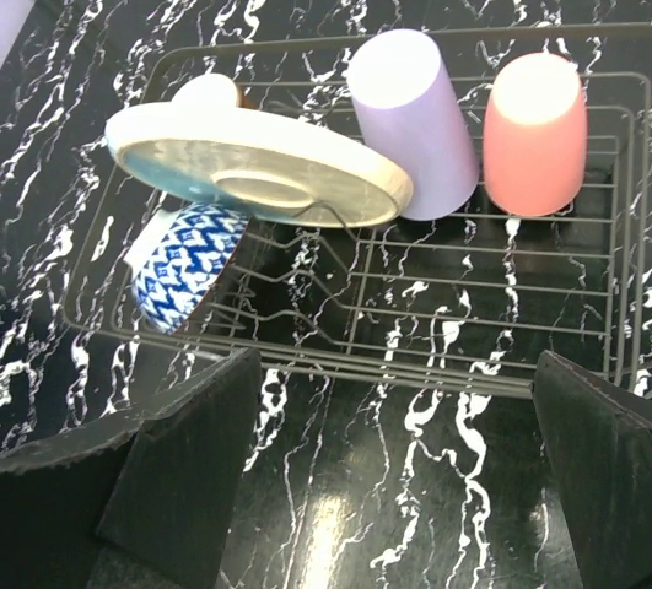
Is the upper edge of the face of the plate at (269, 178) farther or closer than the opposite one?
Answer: closer
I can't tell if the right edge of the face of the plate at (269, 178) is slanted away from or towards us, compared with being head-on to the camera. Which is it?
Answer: towards
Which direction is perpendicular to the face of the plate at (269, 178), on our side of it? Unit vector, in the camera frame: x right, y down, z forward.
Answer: [-0.13, 0.99, -0.08]
